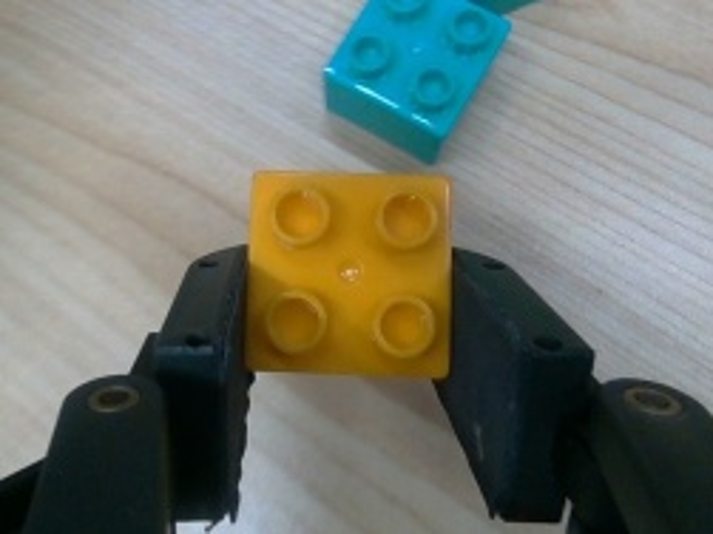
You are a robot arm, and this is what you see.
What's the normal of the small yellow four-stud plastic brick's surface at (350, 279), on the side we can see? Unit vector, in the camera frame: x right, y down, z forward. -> (0.06, -0.02, -1.00)
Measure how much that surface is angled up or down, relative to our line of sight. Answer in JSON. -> {"direction": "none", "degrees": 0}
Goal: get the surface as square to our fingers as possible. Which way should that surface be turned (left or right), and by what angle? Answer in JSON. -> {"turn": "right", "degrees": 4}
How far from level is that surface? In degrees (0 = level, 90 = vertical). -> 9 degrees
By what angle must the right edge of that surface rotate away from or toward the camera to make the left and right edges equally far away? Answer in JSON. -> {"turn": "toward", "degrees": 3}
